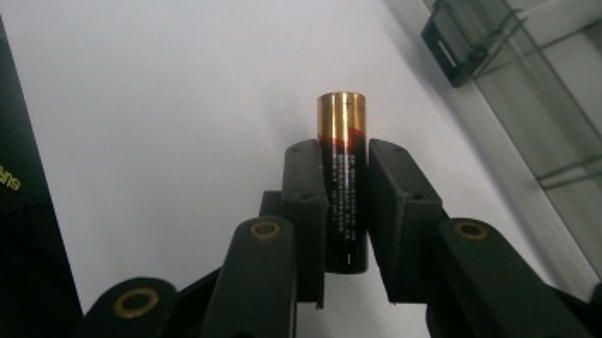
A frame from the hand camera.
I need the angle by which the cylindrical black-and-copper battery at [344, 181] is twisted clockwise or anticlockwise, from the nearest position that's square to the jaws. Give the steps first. Ends: upper [340, 92]; lower [349, 273]
Axis, lower to upper (right, down, forward): x=-0.05, y=-1.00, z=-0.02
Fingers: x=0.01, y=-0.34, z=0.94
Result: 3° anticlockwise
